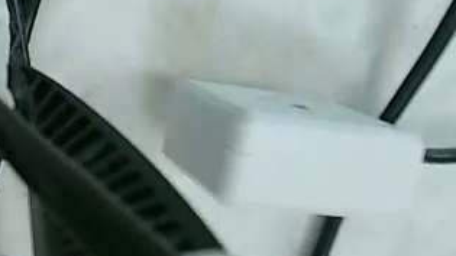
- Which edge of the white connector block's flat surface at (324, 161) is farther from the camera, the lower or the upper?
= Lower
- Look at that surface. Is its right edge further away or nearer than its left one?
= Further away
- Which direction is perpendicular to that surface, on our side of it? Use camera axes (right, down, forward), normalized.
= (0.46, 0.24, -0.85)
